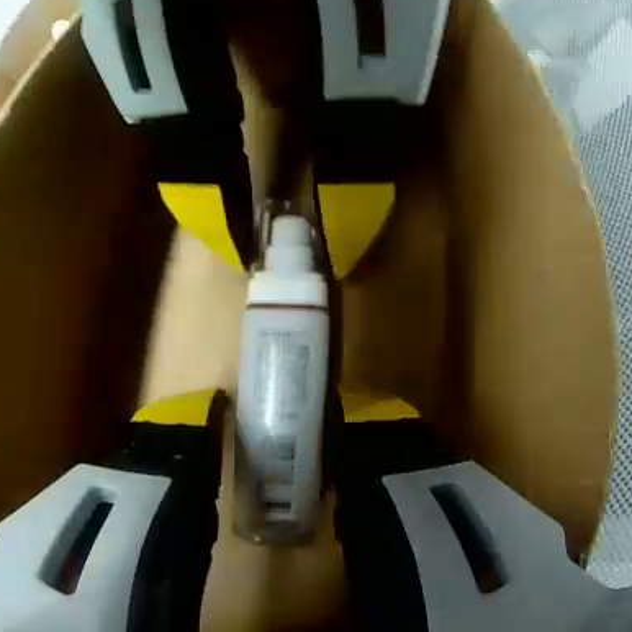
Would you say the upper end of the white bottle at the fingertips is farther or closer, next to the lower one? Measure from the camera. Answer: Farther.
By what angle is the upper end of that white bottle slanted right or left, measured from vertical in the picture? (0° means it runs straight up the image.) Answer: Right by 3 deg.
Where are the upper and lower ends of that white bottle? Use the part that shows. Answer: (x=290, y=215) and (x=276, y=543)
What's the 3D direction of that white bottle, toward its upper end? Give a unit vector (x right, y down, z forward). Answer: (0.00, -0.95, 0.31)
